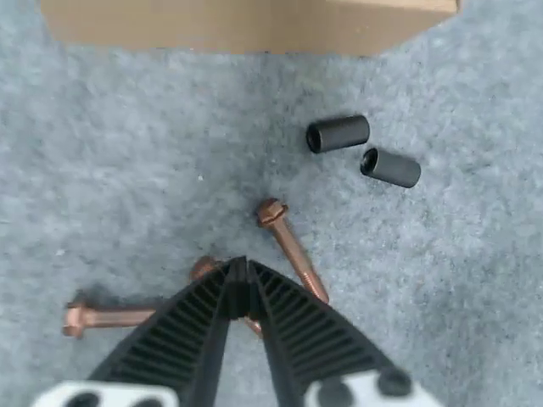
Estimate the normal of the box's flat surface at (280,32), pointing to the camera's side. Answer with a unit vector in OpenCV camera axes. (0.04, 1.00, 0.07)
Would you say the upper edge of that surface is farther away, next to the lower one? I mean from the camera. No.
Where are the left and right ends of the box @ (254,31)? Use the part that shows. (45,28) and (454,34)
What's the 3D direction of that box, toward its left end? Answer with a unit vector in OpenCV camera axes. (-0.99, 0.05, -0.15)
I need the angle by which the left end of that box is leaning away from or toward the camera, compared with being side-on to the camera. Toward by 8°.
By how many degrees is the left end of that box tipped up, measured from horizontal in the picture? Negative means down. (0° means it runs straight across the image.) 1
